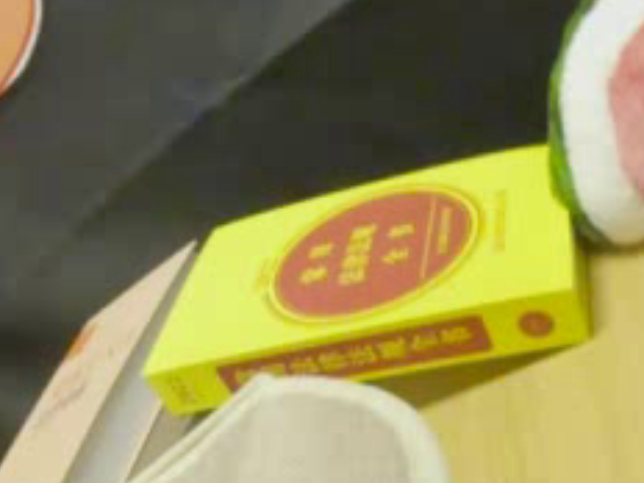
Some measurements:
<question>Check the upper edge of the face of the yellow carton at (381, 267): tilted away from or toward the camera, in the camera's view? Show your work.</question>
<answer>Normal (right, down, forward): x=-0.42, y=-0.75, z=-0.51
Result: away from the camera</answer>
